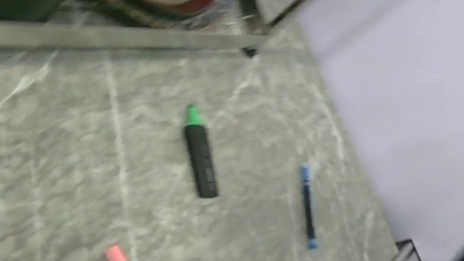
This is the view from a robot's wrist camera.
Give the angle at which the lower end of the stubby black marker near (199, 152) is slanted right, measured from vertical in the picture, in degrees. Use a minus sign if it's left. 11
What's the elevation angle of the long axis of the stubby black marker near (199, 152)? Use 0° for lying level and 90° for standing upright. 3°
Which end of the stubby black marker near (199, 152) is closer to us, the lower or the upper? lower
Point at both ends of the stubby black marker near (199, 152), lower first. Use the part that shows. (208, 198) and (189, 104)
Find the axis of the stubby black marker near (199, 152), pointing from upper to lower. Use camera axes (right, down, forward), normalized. [0.20, 0.92, -0.34]
